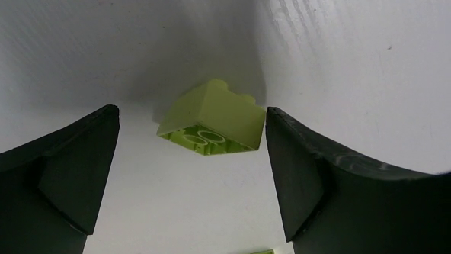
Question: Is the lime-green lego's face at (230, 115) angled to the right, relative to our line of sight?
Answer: Yep

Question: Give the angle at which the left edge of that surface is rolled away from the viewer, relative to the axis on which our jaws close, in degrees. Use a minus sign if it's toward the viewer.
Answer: -24

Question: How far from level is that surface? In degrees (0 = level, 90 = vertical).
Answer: 52°

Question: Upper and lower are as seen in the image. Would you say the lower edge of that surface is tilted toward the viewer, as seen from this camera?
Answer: Yep

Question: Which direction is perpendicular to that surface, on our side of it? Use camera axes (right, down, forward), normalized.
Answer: x=0.47, y=-0.10, z=-0.88

